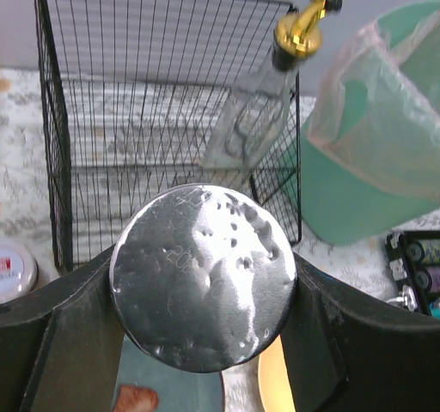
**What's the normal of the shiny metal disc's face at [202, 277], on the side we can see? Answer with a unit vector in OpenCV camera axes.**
x=0.09, y=-0.11, z=-0.99

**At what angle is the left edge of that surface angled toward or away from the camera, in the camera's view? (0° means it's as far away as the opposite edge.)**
toward the camera by 2 deg

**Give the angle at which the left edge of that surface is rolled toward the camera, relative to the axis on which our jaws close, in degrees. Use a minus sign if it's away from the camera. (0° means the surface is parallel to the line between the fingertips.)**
3

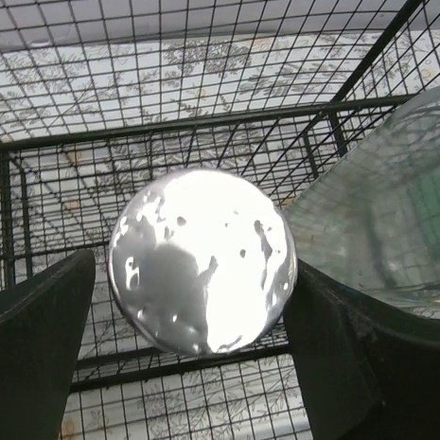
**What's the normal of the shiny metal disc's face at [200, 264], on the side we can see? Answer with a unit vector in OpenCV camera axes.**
x=0.16, y=-0.27, z=-0.95

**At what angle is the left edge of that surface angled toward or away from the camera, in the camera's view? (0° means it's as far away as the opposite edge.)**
toward the camera by 6 deg

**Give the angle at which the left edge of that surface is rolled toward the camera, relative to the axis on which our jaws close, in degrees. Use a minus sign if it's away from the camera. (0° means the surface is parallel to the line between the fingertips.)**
5

